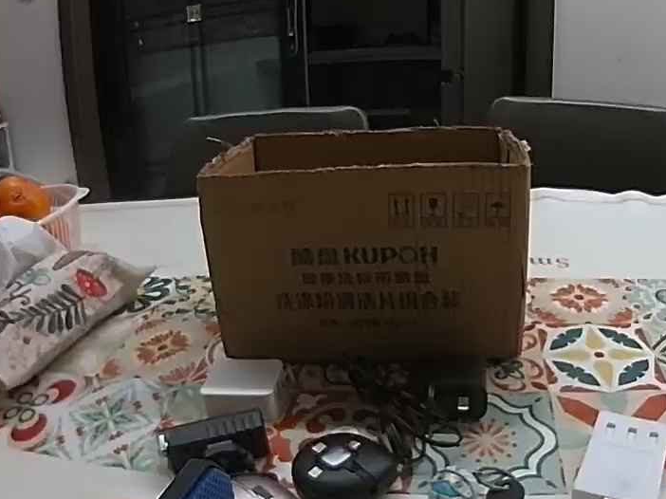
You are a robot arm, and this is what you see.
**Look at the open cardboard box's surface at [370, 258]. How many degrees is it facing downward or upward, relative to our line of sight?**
down by 24 degrees

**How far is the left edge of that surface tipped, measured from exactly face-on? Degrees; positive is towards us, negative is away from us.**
-7

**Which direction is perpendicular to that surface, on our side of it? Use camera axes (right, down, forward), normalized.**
(-0.17, 0.38, -0.91)

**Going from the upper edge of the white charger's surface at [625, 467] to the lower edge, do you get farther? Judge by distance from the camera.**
no

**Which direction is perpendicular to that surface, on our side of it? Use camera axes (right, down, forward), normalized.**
(-0.08, -0.92, -0.38)

